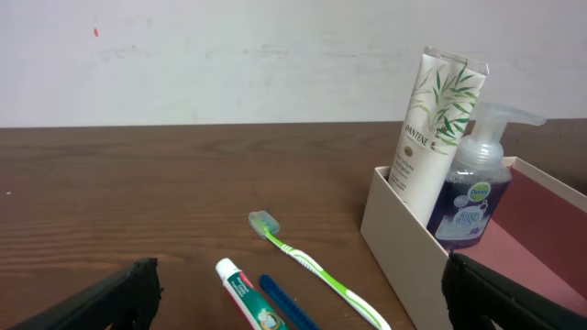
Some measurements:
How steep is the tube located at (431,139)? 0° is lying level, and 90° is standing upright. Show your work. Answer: Ends: upper (457,49); lower (407,220)
Axis, lower to upper (right, down, forward): [0.10, -0.92, -0.39]
Up: [0.05, -0.86, -0.51]
Result: 81 degrees.
